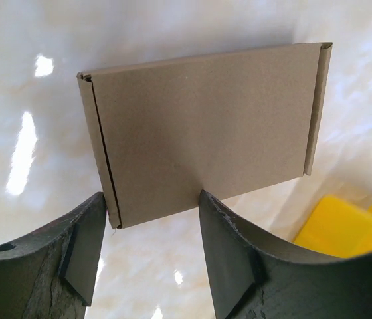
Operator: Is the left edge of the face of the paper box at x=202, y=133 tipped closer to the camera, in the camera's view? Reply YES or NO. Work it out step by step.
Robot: Normal (right, down, forward): x=0.37, y=0.36, z=-0.86
Result: YES
